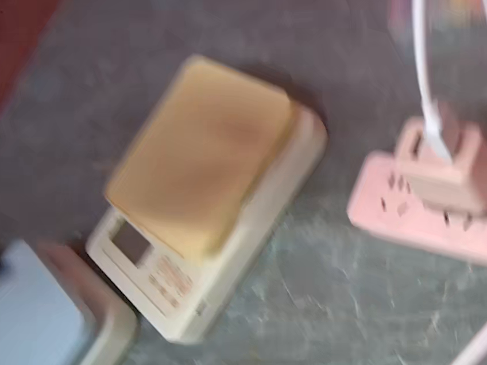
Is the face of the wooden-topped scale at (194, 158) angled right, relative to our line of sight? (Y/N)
N
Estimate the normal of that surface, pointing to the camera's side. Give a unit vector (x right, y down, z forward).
[-0.68, -0.40, -0.61]
